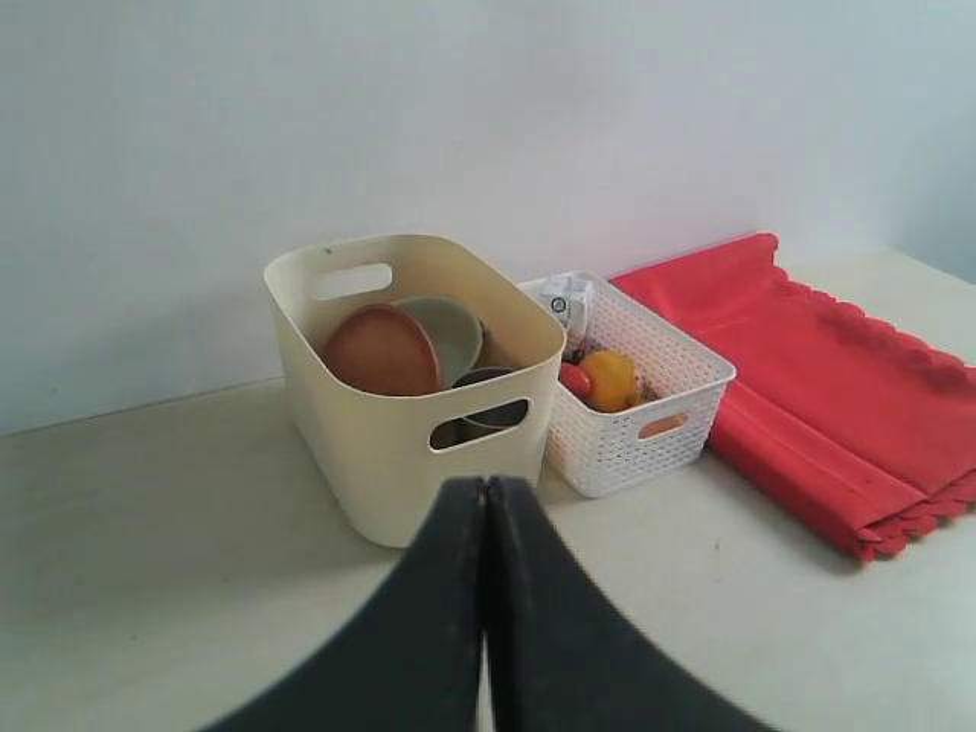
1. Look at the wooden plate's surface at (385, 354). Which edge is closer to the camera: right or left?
the right edge
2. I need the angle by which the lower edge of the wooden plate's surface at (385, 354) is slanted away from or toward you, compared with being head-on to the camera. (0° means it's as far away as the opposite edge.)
toward me by 4 deg
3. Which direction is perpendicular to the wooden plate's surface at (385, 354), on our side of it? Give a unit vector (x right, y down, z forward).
(-0.59, -0.03, -0.81)
